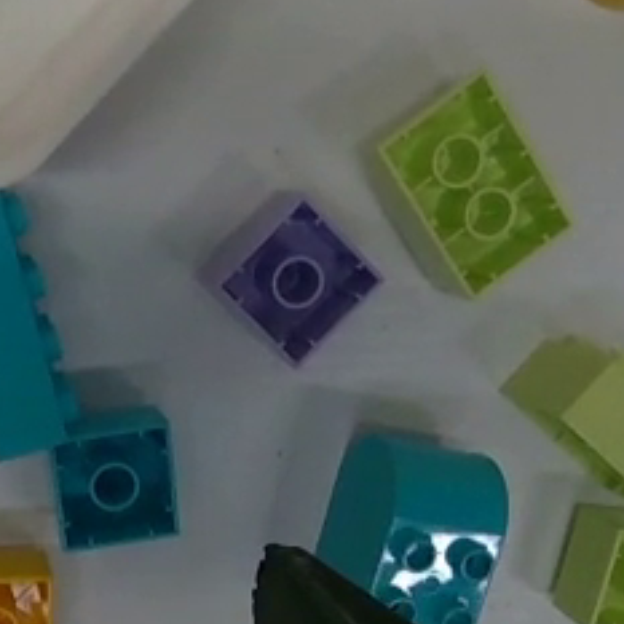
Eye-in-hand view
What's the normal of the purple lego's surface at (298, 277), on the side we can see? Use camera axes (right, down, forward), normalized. x=0.23, y=0.22, z=-0.95
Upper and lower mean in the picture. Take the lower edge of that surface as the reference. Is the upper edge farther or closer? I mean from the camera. closer
